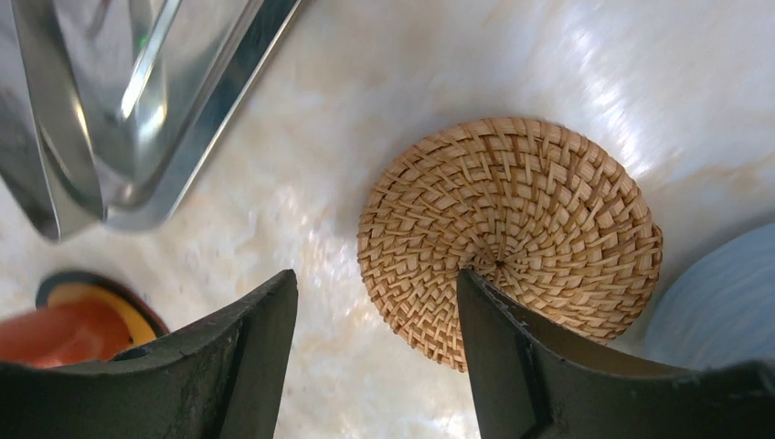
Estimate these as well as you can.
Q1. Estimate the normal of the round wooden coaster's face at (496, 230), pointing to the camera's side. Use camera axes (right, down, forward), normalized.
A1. x=-0.27, y=0.34, z=-0.90

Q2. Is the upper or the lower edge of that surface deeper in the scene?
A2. Lower

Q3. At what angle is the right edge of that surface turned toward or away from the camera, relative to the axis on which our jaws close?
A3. Toward by 16°

